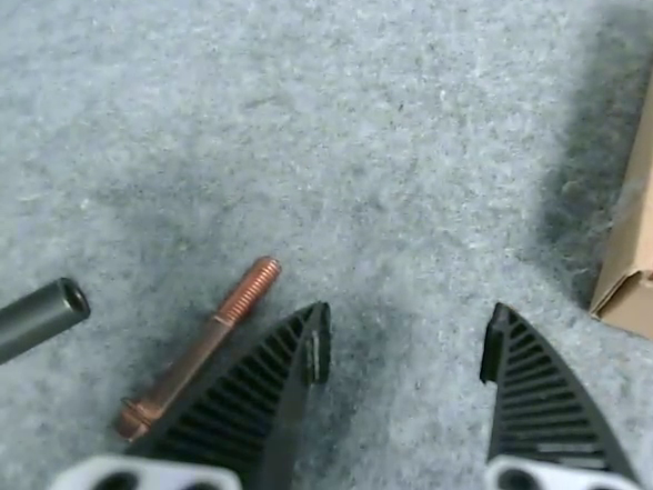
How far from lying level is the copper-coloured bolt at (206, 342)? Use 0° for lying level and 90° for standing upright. 2°.
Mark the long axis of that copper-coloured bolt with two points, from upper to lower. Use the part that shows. (275, 259) and (125, 438)
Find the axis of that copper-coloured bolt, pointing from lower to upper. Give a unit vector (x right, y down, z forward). [0.59, -0.74, 0.33]
